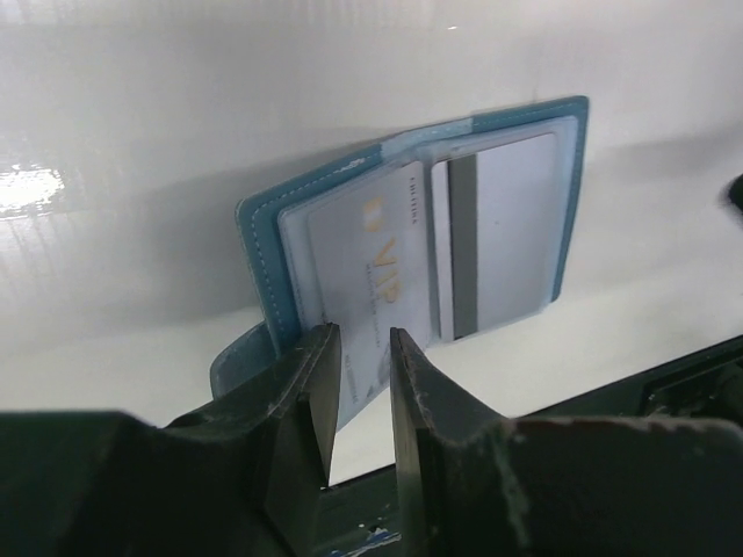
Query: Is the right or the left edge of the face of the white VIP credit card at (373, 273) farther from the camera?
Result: right
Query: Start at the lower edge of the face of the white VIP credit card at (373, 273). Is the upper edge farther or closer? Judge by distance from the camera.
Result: closer
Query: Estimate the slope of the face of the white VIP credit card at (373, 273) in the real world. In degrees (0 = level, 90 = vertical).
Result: 22°
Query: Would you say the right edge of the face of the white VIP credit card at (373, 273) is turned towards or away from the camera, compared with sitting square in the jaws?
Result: away
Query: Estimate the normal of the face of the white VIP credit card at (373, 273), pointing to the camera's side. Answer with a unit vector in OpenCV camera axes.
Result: (0.70, 0.31, -0.64)
